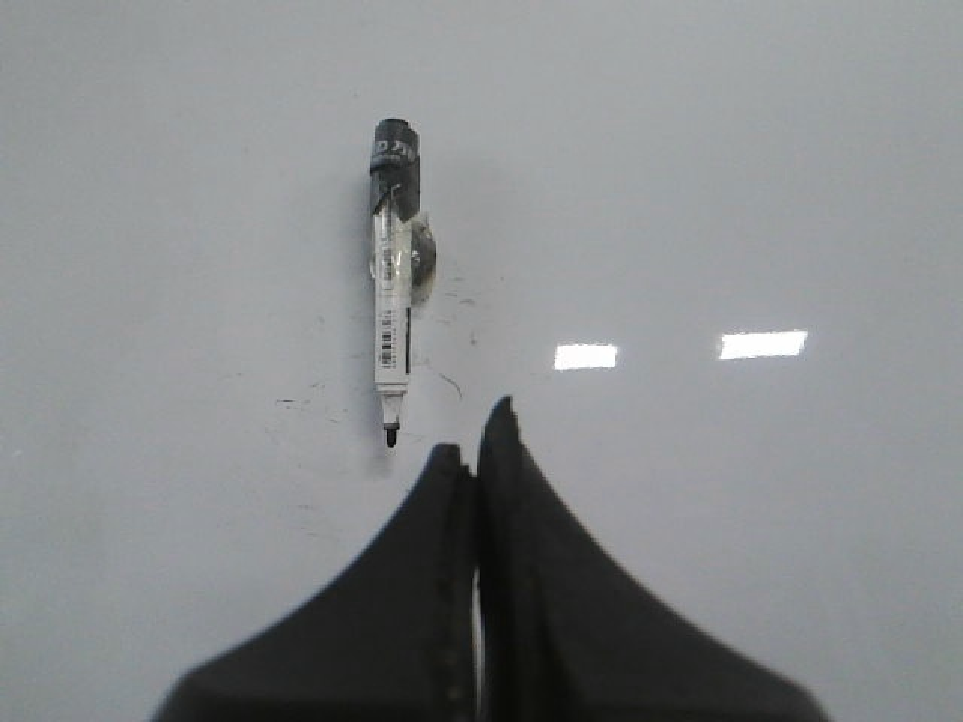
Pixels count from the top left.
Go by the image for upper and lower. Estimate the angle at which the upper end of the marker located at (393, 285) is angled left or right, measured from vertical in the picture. Right by 1°.
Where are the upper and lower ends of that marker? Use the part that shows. (395, 119) and (390, 445)
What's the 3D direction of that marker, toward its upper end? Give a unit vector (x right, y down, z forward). x=0.01, y=-1.00, z=-0.01
